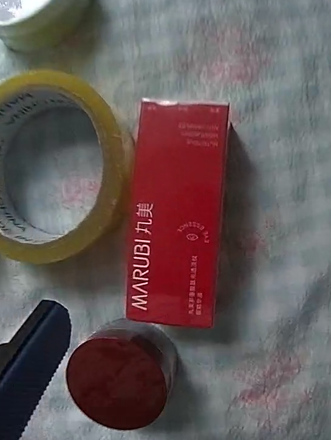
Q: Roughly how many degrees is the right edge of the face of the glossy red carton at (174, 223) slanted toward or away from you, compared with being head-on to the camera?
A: toward by 5°
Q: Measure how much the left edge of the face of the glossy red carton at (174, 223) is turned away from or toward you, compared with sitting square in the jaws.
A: toward by 3°
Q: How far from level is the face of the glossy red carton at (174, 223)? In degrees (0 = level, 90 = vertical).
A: 2°
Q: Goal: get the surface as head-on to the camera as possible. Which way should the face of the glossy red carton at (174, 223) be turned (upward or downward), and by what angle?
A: turn it up by 3°
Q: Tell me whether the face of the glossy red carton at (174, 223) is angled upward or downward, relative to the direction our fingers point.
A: up
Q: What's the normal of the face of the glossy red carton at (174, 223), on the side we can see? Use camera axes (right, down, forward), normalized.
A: x=-0.11, y=0.04, z=-0.99
